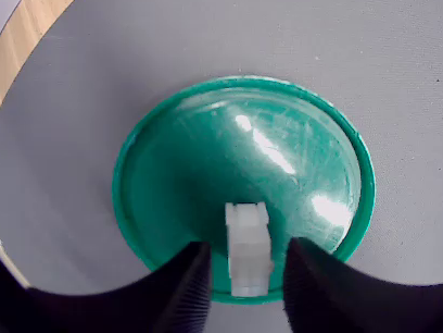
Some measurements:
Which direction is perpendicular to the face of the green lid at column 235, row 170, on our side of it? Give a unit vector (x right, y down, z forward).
x=-0.05, y=0.24, z=-0.97
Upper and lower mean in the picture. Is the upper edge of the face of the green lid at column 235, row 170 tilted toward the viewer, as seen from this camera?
Yes
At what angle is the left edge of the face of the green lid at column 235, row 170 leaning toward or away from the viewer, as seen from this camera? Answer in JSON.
{"direction": "none", "degrees": 0}
